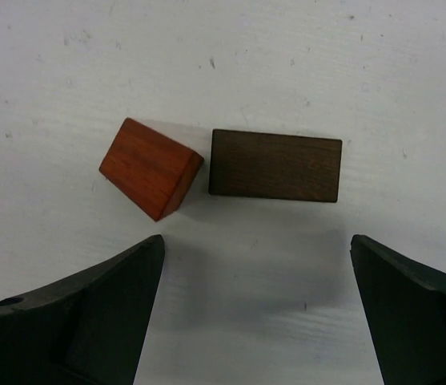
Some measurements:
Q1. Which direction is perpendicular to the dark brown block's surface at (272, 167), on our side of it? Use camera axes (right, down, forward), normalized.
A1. (-0.04, 0.04, -1.00)

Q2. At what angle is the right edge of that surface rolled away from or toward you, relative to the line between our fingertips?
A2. 5 degrees away from me

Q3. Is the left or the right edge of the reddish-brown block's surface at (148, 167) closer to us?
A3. The right edge

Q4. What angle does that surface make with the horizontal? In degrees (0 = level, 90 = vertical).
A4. 44 degrees

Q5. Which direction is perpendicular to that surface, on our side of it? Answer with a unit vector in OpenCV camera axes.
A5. (-0.62, -0.30, -0.73)

